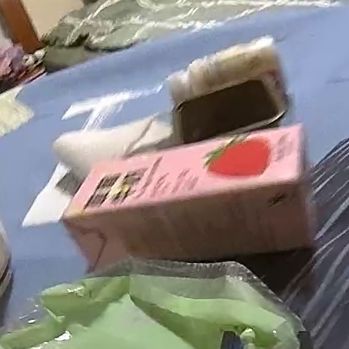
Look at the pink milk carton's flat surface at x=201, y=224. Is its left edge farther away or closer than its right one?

farther away

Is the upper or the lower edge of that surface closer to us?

upper

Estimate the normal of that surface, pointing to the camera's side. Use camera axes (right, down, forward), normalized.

(-0.22, 0.50, -0.84)

